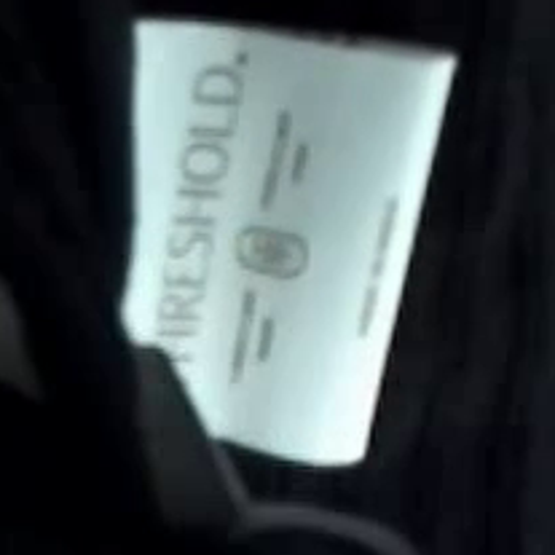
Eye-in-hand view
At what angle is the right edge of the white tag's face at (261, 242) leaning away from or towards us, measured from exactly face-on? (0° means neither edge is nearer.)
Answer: away from us by 6 degrees
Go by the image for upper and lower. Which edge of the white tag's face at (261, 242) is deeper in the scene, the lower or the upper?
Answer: the lower edge
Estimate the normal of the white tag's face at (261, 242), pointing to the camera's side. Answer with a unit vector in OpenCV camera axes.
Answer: (0.11, 0.40, -0.91)
